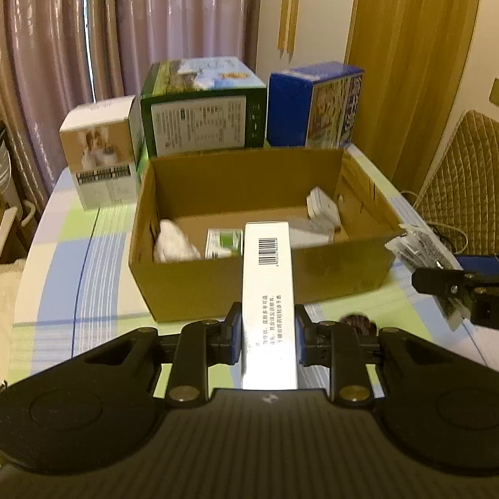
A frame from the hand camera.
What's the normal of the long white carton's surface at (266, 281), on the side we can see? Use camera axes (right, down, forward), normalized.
[-0.10, -0.54, -0.83]

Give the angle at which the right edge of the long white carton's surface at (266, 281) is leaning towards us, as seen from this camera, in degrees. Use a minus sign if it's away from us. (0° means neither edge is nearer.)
4

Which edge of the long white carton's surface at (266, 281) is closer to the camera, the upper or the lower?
the lower edge

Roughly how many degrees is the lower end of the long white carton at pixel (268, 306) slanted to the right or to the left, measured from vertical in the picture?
0°

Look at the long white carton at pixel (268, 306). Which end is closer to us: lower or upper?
the lower end

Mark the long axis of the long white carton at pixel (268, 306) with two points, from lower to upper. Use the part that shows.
(268, 390) and (268, 221)

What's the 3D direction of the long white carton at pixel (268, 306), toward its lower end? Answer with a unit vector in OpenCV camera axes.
[-0.03, 0.85, -0.52]

